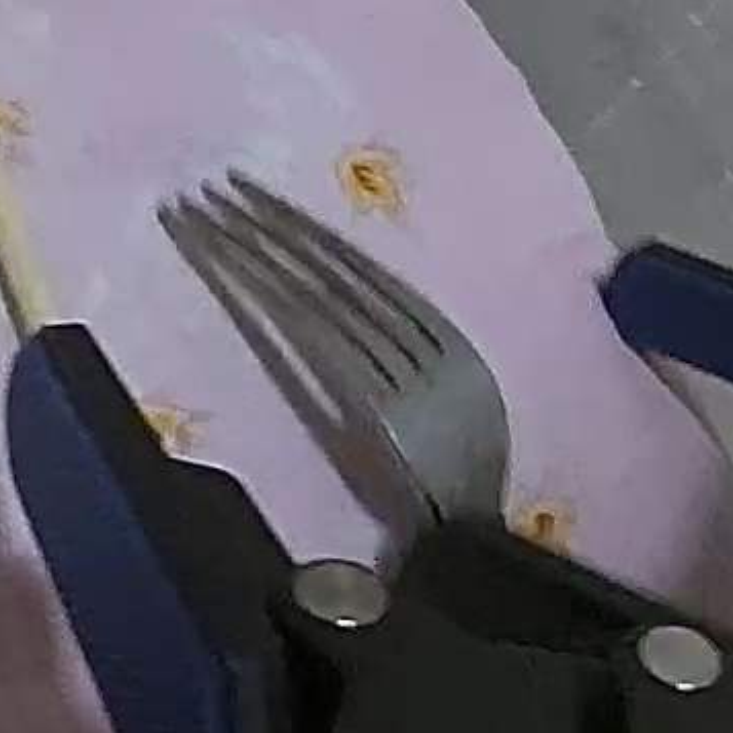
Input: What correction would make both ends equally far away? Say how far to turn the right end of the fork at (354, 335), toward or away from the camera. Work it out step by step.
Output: Ends: right (521, 489); left (181, 182)
Axis, left to right (right, down, forward): (0.75, 0.66, 0.02)
Result: 0°.
